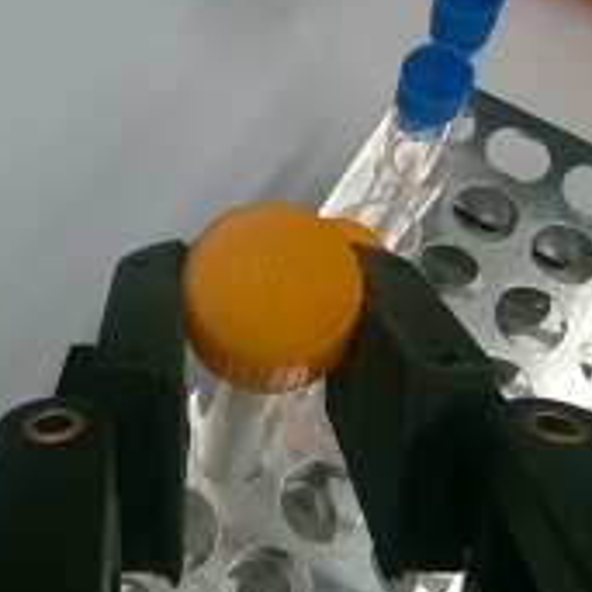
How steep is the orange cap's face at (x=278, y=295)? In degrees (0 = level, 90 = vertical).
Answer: 2 degrees
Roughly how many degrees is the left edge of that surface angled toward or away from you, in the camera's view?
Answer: Toward by 5 degrees
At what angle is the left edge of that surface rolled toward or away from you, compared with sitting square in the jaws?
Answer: Away by 1 degree
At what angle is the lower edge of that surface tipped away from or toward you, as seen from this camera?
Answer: Toward by 23 degrees
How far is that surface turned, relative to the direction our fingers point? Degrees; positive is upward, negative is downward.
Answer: 44
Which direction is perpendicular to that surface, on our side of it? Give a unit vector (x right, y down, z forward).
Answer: (0.10, -0.40, -0.91)
